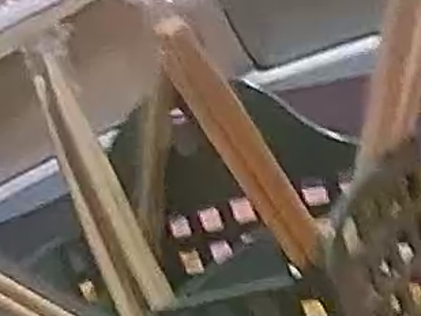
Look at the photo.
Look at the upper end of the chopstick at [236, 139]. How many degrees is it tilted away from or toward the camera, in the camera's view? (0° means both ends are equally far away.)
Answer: 35 deg toward
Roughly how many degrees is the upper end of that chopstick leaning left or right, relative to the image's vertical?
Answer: 32 deg left
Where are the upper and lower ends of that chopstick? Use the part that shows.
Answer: [159, 18] and [315, 262]
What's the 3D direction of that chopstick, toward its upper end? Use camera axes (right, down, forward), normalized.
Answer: (-0.48, -0.68, -0.56)
